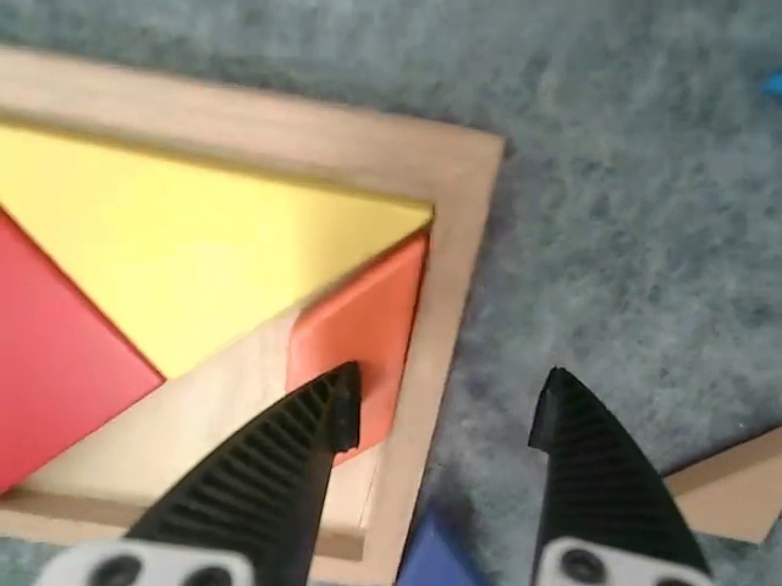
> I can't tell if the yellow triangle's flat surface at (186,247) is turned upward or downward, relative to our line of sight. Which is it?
down
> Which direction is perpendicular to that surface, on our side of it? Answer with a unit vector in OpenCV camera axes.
[-0.04, 0.44, -0.90]
